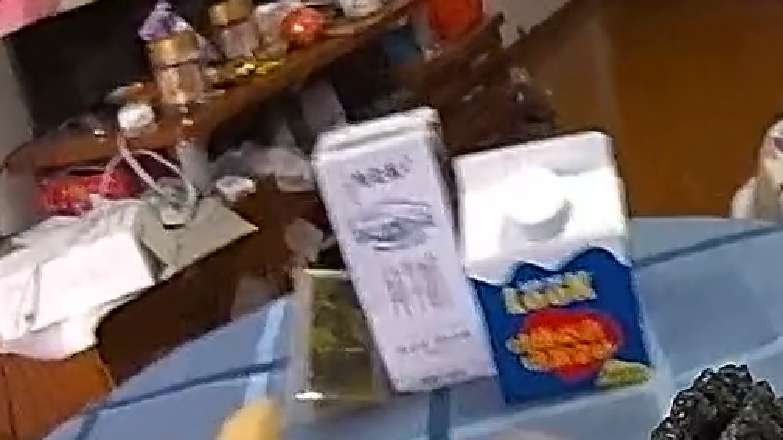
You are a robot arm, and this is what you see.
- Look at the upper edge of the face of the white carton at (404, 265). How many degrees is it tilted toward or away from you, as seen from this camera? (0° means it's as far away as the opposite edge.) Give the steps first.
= Normal (right, down, forward): [-0.08, 0.41, -0.91]
Result: 27° toward me.
